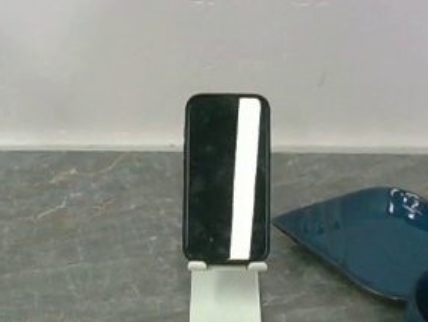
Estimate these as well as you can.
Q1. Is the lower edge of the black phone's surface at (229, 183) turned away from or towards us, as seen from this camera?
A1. Towards.

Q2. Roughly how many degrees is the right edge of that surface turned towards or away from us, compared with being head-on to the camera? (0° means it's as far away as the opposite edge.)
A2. 1° towards.

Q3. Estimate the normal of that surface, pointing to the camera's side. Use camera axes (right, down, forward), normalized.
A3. [-0.05, -0.22, -0.97]

